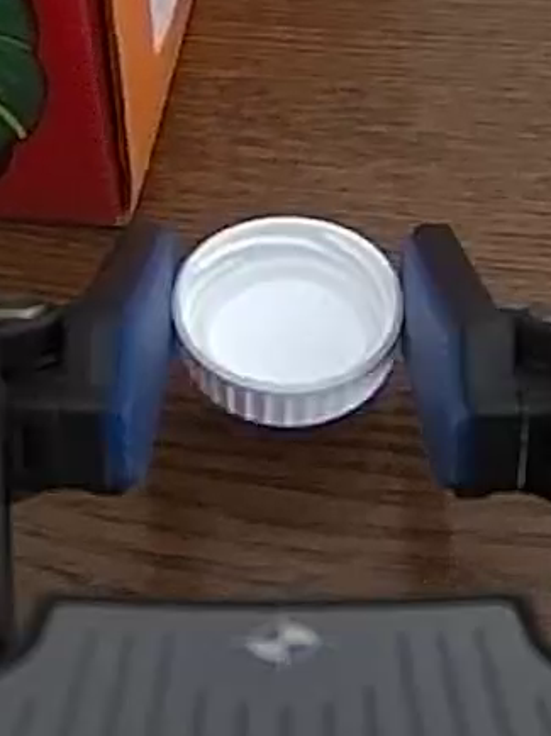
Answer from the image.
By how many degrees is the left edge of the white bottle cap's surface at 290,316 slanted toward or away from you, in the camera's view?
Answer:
2° toward
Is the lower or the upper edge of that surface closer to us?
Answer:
Lower
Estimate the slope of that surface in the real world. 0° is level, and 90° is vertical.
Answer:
10°
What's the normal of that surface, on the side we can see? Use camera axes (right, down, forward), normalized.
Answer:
[0.02, -0.47, -0.88]
